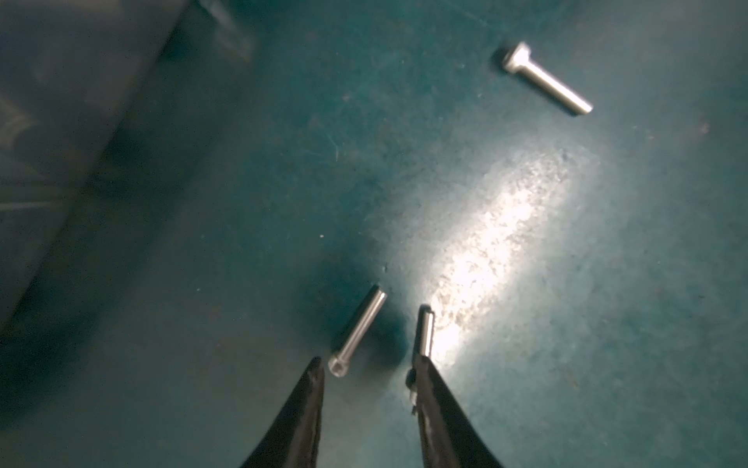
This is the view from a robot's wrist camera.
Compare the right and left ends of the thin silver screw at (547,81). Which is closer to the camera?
Left
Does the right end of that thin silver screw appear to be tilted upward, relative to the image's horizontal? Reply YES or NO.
NO
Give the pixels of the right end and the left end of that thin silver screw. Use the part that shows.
(588,112) and (508,52)
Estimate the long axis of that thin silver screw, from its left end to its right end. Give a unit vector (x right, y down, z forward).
x=0.85, y=0.51, z=0.11
